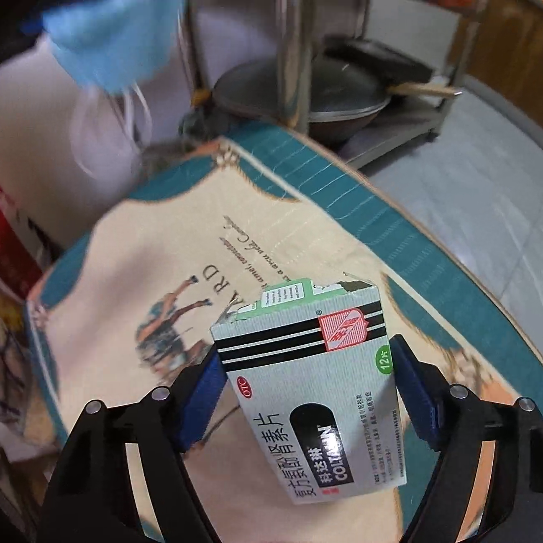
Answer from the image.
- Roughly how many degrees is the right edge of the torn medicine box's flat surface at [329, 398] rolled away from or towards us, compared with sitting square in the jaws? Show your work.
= Normal (right, down, forward): [-0.14, -0.03, -0.99]
Line between the fingertips: [0.99, 0.00, -0.15]
Result: 1° away
